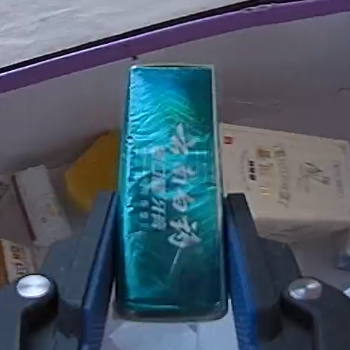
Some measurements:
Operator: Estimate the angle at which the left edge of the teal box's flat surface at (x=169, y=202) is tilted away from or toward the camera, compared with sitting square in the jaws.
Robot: 2° toward
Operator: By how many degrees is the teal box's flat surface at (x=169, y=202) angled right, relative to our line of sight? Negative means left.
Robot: 2
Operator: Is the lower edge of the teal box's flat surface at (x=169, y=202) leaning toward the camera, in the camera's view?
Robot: Yes
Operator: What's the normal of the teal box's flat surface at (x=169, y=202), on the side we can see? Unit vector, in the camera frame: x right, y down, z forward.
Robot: x=0.04, y=-0.33, z=-0.94
